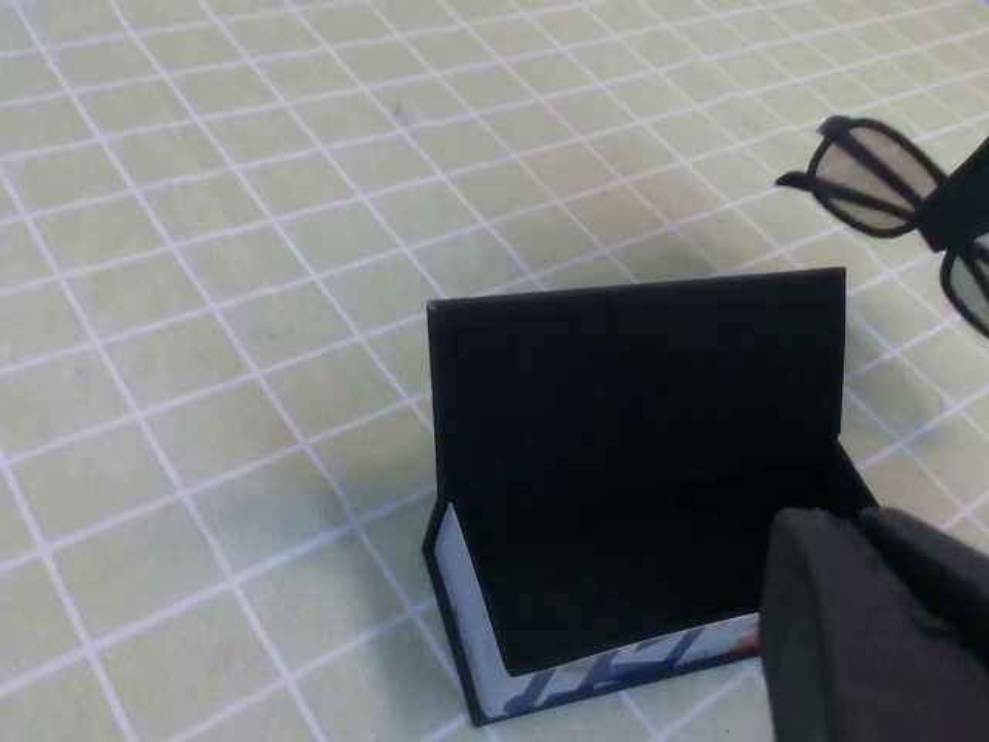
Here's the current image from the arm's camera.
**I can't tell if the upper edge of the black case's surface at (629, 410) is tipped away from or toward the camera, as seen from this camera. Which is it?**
toward the camera

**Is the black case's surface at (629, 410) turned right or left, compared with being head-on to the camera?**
right

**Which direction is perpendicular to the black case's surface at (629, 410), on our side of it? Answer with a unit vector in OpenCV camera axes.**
(0.33, 0.17, -0.93)

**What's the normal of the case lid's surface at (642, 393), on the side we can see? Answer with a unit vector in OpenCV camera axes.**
(0.34, 0.18, -0.92)

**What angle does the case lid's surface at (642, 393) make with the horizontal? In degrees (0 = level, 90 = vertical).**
51°

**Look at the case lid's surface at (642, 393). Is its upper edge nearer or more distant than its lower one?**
nearer

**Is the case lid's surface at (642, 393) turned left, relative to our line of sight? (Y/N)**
N

